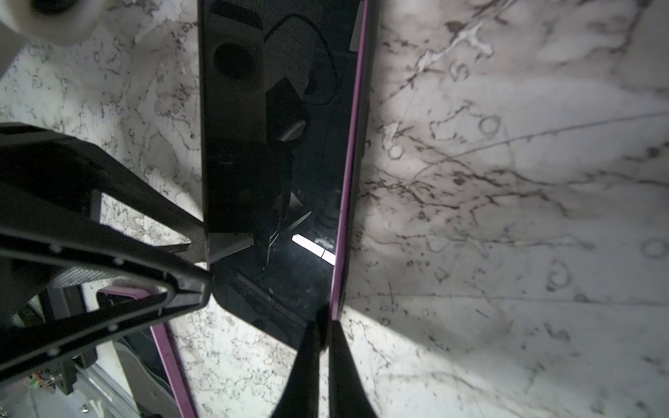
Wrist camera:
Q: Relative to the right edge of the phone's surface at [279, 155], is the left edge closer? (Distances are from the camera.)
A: no
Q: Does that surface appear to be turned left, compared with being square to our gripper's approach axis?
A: yes
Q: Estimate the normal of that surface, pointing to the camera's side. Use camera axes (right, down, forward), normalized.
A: (-0.33, 0.25, -0.91)
